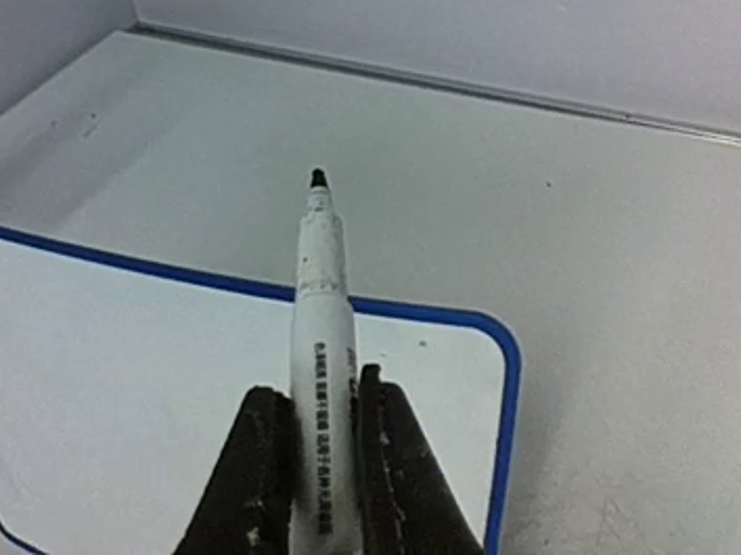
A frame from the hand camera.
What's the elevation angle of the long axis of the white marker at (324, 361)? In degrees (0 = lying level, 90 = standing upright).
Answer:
6 degrees.
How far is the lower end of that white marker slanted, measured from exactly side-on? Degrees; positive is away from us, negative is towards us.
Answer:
-45
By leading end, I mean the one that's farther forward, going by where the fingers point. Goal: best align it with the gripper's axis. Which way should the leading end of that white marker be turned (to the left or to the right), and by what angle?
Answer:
Turn it 1 degree to the right.
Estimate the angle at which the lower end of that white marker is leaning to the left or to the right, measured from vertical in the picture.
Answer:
1 degree to the right.
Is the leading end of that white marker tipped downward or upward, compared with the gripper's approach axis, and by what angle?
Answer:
2 degrees downward.
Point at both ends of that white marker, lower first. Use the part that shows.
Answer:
(329, 554) and (319, 168)
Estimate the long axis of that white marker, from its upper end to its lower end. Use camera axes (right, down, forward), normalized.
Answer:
x=0.07, y=0.67, z=-0.74
